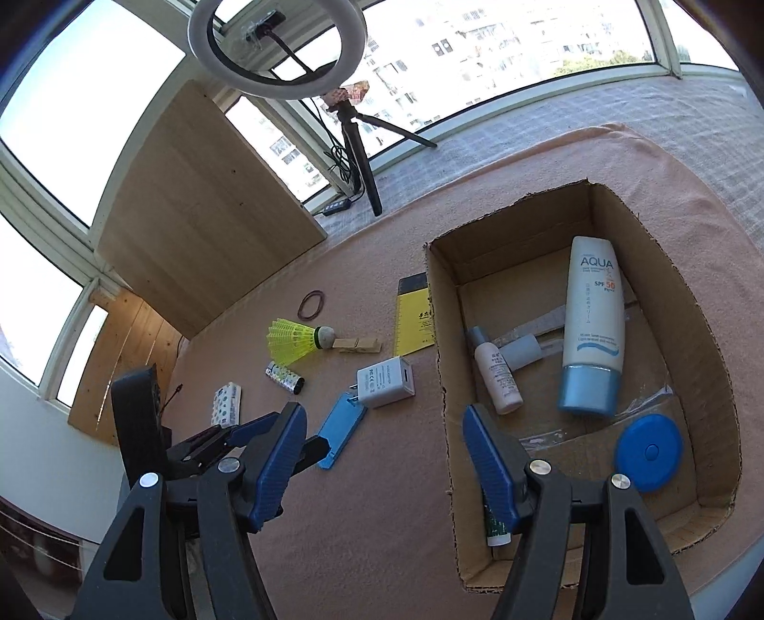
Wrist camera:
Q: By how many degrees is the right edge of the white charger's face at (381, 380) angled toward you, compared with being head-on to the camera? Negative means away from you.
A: 35
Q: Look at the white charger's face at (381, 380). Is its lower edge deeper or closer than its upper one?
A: Closer.
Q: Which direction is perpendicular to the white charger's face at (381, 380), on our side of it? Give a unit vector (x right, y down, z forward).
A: x=-0.53, y=-0.51, z=-0.67
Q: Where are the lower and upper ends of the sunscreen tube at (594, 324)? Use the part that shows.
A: (584, 413) and (592, 236)
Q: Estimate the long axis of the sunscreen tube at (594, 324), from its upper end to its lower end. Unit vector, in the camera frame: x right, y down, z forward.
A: x=-0.32, y=0.88, z=-0.35
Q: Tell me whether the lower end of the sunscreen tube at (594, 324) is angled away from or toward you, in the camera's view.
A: Toward.
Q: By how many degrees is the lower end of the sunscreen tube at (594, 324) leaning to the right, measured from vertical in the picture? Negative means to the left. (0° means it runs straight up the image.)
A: -3
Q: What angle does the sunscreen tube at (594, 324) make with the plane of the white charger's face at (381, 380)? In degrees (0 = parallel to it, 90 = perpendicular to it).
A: 3°.
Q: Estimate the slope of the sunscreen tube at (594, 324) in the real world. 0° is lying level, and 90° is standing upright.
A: 3°.
